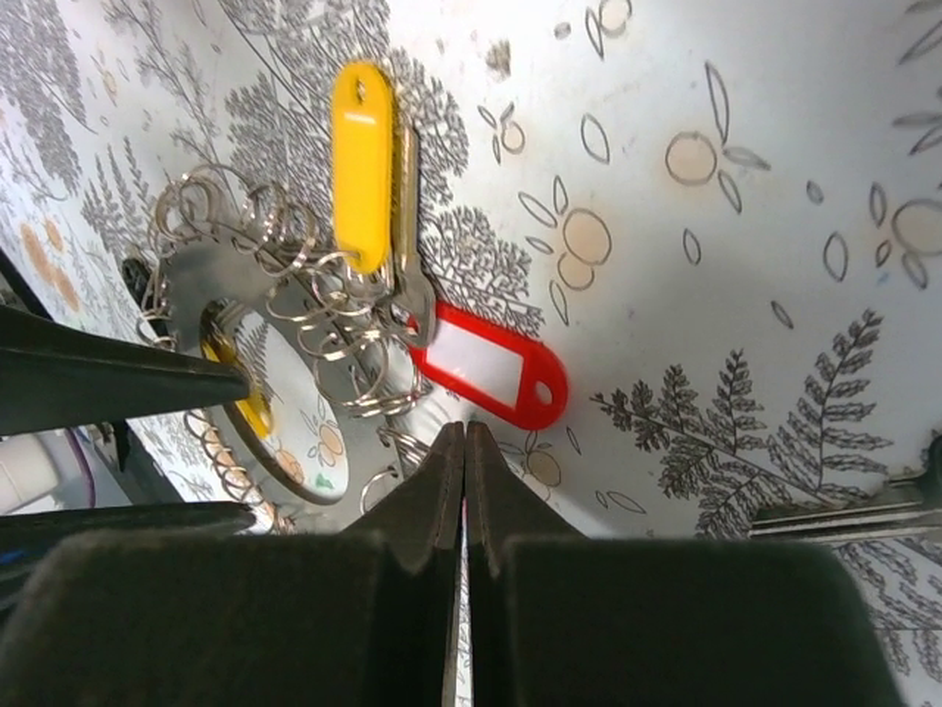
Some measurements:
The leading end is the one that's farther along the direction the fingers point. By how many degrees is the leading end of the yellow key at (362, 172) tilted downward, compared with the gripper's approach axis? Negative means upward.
-65
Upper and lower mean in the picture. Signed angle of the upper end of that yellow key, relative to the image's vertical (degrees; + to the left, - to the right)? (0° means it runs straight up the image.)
-1
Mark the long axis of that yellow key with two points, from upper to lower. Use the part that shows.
(364, 62) and (362, 273)
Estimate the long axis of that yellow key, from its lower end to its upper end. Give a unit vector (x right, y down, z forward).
x=0.08, y=-0.91, z=-0.41
